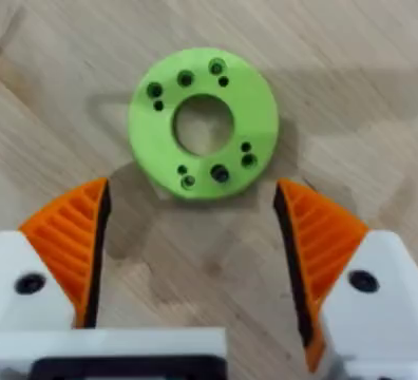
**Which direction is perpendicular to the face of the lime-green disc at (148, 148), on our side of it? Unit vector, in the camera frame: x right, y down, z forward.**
(0.02, 0.18, -0.98)

